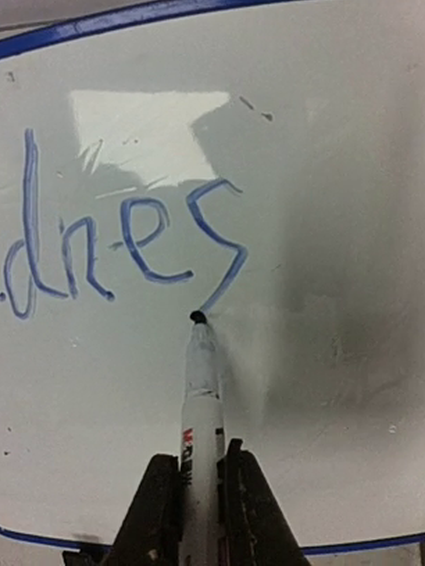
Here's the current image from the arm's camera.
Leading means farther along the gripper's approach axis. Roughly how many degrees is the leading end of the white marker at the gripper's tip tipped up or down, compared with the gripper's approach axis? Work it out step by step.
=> Ends: upper (x=201, y=311); lower (x=200, y=565)
Axis, lower to upper (right, down, forward): (-0.02, -0.33, 0.94)
Fingers: (-0.03, -0.54, 0.84)
Result: Down by 13°.
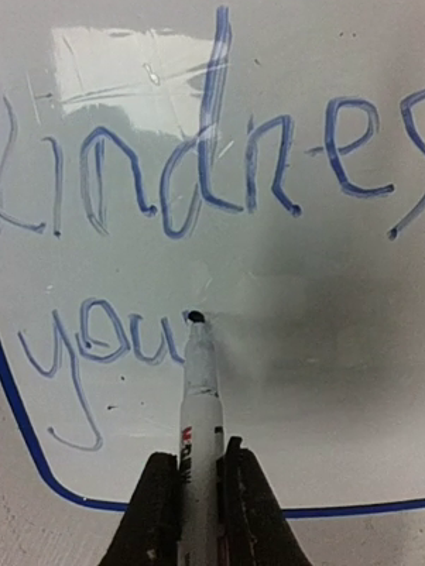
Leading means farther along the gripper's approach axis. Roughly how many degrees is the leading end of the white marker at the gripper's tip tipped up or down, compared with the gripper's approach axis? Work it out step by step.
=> Ends: upper (x=200, y=311); lower (x=200, y=565)
Axis, lower to upper (right, down, forward): (-0.02, -0.45, 0.89)
Fingers: (-0.03, -0.54, 0.84)
Result: Down by 6°.
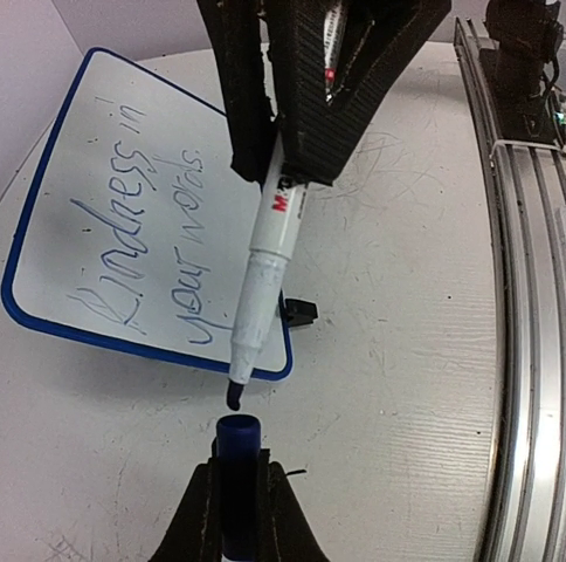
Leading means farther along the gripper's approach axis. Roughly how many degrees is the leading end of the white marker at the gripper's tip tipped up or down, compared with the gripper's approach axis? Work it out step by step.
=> Ends: upper (x=296, y=139); lower (x=231, y=409)
Axis, lower to upper (right, down, forward): (0.23, -0.97, -0.02)
Fingers: (-0.09, -0.45, 0.89)
Result: Up by 66°.
